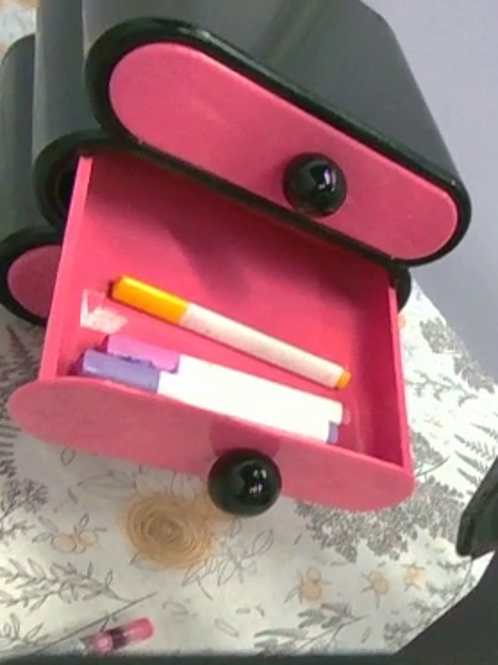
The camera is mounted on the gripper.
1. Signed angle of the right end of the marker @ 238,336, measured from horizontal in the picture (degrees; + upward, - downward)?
-22
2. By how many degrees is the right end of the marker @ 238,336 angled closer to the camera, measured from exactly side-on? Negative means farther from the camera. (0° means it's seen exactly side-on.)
-19
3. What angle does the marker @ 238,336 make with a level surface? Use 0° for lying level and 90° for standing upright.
2°
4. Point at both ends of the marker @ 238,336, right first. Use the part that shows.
348,382 and 113,285
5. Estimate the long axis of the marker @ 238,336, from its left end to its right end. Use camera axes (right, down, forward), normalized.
x=0.87, y=0.37, z=0.33
